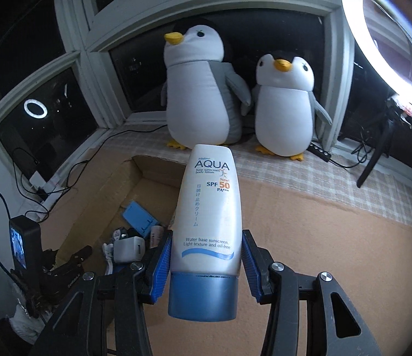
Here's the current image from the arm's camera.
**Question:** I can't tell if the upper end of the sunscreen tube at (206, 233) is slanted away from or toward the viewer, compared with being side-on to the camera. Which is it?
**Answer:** Away from the viewer

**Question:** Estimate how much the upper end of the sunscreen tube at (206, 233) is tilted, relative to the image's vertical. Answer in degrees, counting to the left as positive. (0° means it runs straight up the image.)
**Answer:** -3

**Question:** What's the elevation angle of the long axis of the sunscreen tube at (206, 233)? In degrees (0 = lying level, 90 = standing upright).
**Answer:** 6°

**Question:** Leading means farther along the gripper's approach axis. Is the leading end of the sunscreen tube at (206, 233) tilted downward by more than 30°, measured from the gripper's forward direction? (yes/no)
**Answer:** No

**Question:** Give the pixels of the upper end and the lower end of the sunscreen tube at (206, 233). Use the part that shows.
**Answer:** (209, 144) and (201, 321)

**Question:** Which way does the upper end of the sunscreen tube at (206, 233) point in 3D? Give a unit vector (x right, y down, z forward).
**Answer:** (0.04, -0.80, 0.60)

